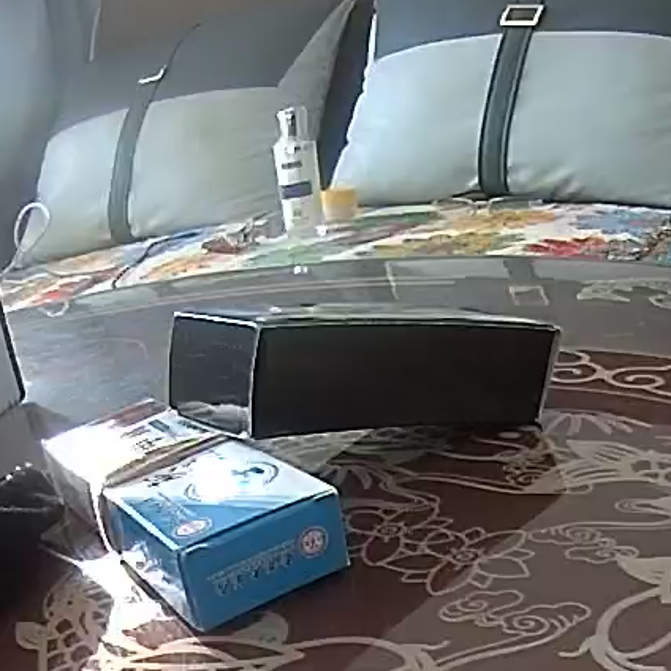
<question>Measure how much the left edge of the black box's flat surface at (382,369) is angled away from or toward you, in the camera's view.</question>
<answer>34 deg toward</answer>
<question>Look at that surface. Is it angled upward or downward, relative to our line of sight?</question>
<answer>down</answer>
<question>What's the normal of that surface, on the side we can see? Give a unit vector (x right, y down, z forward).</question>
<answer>(0.52, 0.17, -0.84)</answer>
